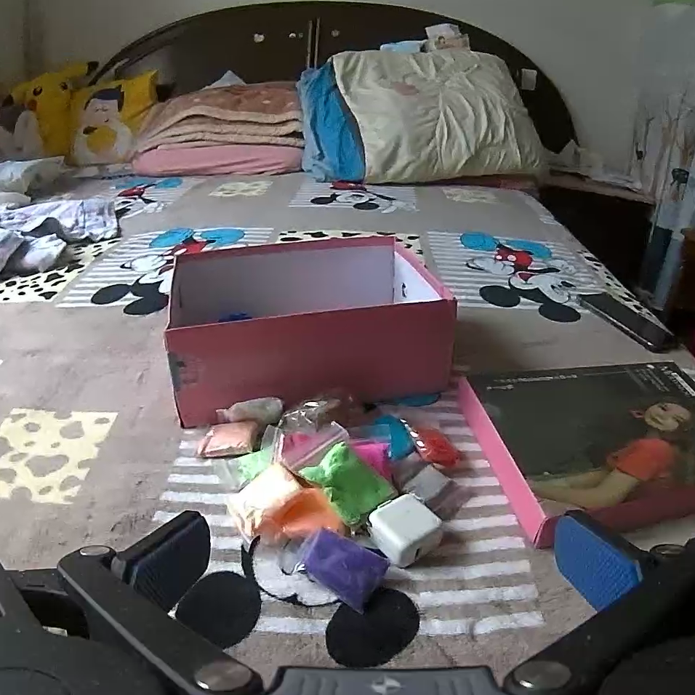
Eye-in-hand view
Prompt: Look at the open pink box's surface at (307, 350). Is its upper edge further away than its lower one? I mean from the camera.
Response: No

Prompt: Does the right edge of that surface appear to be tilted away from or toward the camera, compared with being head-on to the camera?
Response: Away

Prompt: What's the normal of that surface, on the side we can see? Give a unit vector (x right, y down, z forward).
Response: x=0.23, y=0.45, z=-0.87

